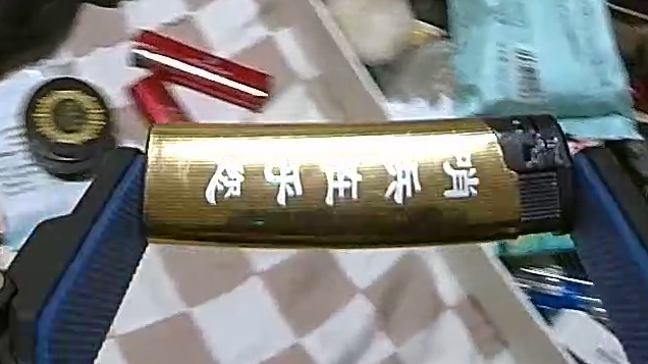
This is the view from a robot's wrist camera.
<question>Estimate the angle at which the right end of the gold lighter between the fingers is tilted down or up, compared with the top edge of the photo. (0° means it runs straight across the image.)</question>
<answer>Up by 2 deg.</answer>
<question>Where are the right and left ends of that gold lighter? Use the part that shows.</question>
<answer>570,174 and 141,187</answer>
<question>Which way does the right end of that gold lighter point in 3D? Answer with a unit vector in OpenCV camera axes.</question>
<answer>[1.00, -0.02, -0.03]</answer>
